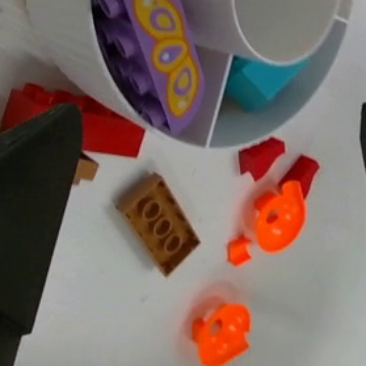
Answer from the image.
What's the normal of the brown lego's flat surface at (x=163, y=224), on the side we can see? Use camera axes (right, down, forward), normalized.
(0.56, 0.35, -0.75)

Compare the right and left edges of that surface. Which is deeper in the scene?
right

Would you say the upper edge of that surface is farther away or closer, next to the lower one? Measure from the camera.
closer

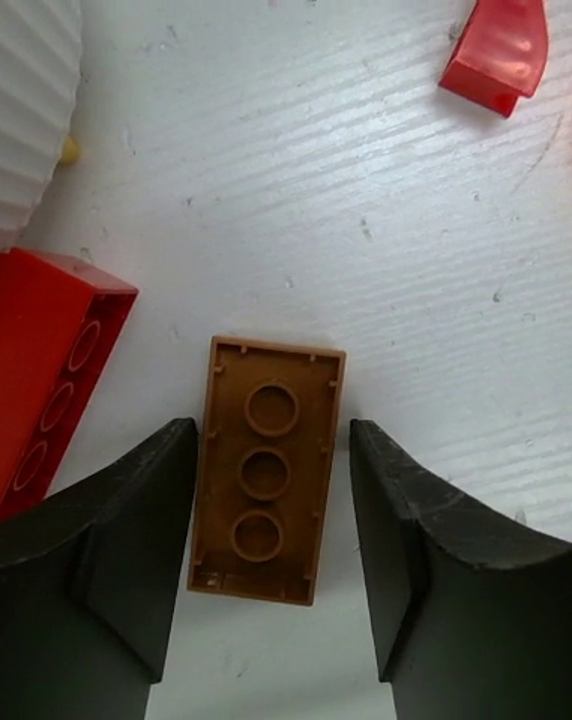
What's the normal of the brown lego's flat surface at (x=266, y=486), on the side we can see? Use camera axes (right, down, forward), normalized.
(-0.09, 0.06, -0.99)

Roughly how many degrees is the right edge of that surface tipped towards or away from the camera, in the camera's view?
7° towards

